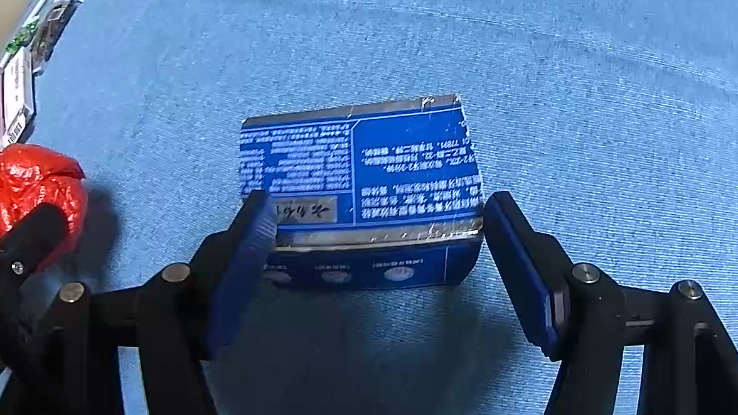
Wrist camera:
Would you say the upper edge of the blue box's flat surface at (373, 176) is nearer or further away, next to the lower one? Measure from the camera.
Further away
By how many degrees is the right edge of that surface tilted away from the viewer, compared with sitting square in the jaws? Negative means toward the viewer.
-8
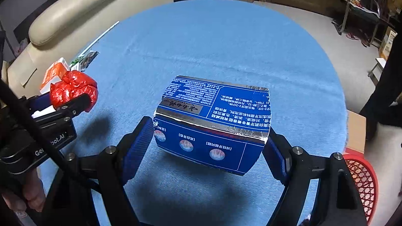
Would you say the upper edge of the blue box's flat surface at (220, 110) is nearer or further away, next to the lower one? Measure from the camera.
Further away
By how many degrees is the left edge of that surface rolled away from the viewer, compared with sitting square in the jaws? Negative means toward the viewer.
6
